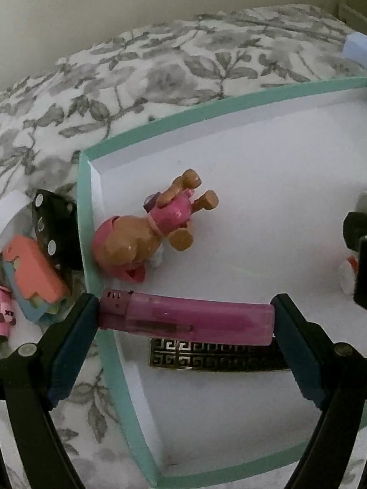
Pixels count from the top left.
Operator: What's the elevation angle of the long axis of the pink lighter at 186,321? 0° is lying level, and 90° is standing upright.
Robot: 7 deg
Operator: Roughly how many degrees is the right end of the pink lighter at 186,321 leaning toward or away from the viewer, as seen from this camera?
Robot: toward the viewer by 3 deg
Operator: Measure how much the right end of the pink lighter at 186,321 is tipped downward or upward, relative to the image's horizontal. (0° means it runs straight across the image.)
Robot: downward by 6 deg
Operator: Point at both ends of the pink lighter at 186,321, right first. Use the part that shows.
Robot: 273,326 and 99,308
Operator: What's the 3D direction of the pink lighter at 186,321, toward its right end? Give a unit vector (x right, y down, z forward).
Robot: x=0.99, y=0.09, z=-0.09
